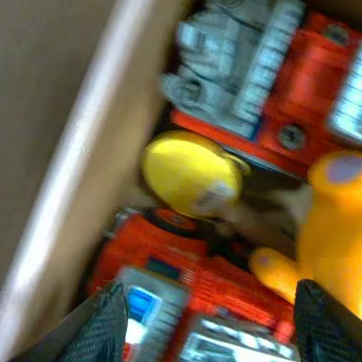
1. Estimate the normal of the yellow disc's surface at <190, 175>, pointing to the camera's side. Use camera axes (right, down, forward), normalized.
(-0.41, 0.58, -0.71)
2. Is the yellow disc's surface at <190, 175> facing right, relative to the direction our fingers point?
no
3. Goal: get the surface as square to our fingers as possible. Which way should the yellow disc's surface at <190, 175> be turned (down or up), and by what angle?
turn it 12° up
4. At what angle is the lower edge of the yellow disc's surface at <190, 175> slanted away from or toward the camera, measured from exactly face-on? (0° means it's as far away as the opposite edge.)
38° away
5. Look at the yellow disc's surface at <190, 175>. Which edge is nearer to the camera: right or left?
right
